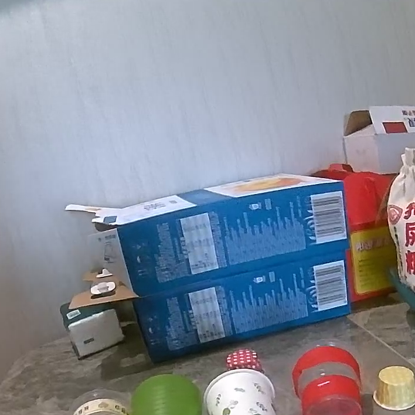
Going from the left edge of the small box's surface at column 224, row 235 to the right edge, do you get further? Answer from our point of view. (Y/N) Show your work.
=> Normal (right, down, forward): (0.17, 0.09, -0.98)
Result: Y
